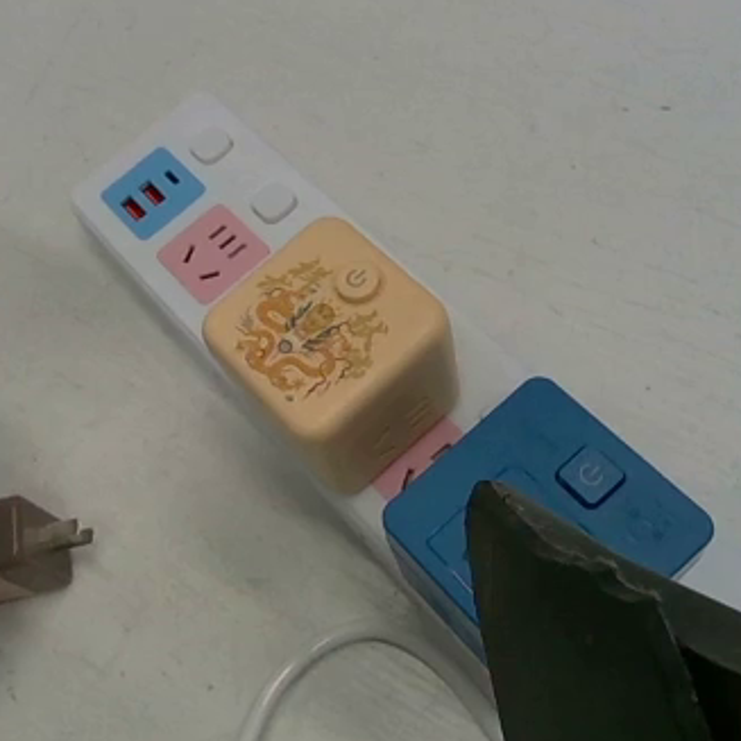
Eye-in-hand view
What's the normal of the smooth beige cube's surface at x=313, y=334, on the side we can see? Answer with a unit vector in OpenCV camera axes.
[-0.15, -0.40, -0.90]
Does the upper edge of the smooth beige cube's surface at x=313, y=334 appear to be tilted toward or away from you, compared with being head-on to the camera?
away
